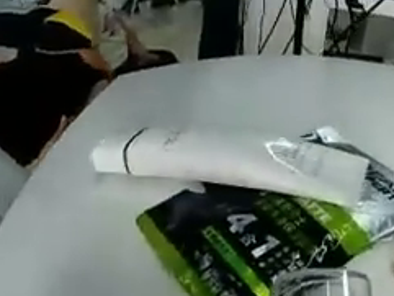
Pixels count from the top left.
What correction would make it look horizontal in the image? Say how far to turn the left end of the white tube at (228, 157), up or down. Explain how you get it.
Ends: left (92, 153); right (363, 183)
Result: turn it down by 6°
